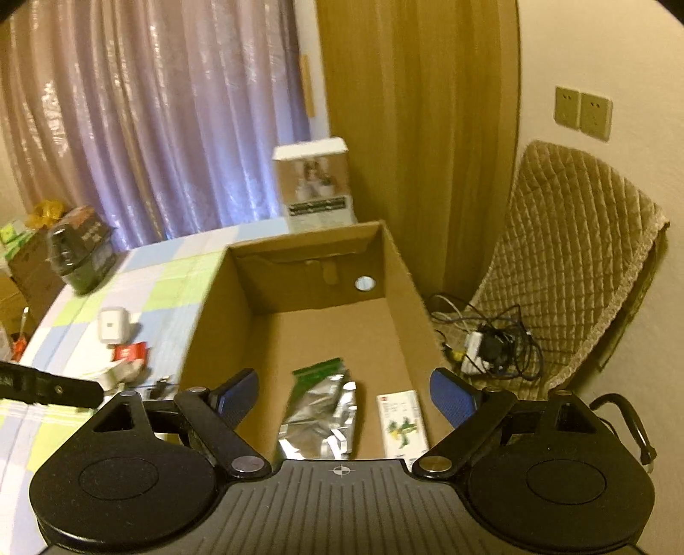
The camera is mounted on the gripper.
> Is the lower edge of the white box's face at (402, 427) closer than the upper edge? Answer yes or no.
yes
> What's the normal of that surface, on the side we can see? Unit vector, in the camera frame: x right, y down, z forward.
(-0.15, -0.80, -0.59)
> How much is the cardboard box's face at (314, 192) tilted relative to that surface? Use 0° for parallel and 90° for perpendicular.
90 deg
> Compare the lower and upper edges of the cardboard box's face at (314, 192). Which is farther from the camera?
lower
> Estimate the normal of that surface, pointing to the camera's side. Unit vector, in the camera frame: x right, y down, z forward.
(0.12, 0.57, -0.81)
